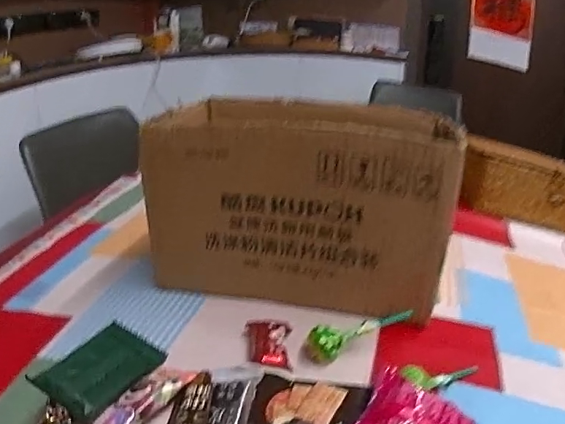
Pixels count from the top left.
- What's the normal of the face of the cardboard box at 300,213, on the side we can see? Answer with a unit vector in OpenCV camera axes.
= (-0.25, 0.37, -0.89)
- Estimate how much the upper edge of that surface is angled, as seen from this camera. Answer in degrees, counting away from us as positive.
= -22
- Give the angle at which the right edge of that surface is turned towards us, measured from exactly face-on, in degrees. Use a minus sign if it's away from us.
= 14
